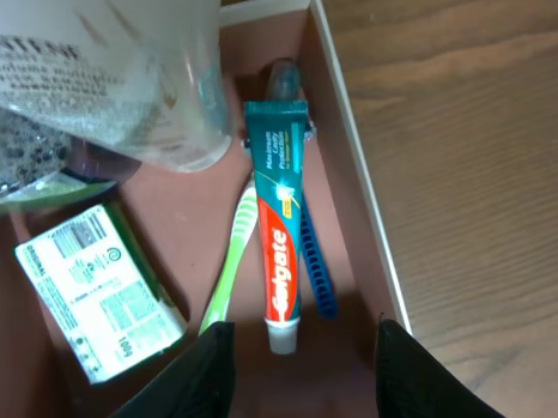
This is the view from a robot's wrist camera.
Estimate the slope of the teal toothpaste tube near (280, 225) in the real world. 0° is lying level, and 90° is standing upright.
10°
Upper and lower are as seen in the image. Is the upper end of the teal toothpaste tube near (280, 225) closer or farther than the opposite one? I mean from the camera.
closer
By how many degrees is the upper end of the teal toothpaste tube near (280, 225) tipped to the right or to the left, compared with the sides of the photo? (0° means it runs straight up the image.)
to the left by 1°
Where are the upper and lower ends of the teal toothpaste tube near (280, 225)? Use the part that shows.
(278, 101) and (283, 354)
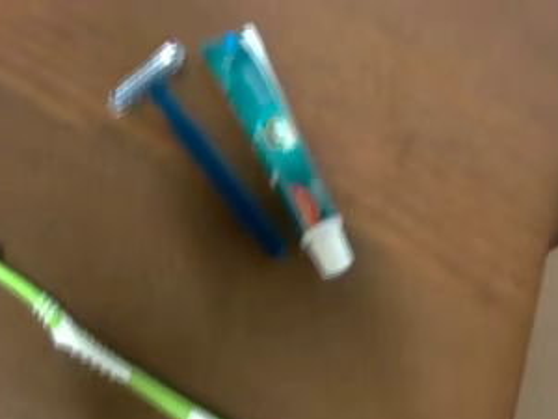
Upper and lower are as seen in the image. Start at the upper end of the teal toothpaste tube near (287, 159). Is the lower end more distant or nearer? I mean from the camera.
nearer
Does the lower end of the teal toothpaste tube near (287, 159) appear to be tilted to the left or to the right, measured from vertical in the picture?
to the right
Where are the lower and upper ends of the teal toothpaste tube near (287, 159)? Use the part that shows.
(344, 272) and (223, 34)
